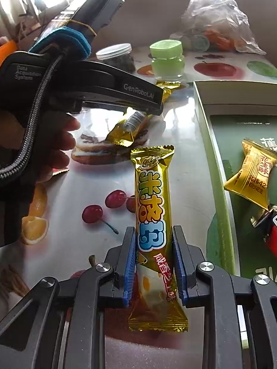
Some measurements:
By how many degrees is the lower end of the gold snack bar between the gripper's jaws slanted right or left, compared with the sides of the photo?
Right by 2 degrees
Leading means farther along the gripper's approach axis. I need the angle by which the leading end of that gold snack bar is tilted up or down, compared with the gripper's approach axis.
Up by 45 degrees
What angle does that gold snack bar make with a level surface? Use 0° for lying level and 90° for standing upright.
4 degrees
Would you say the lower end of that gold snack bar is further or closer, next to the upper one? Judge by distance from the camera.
Closer
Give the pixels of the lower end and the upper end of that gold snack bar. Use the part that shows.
(158, 333) and (151, 146)
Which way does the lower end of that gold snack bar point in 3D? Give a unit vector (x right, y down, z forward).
(0.00, 0.86, -0.50)
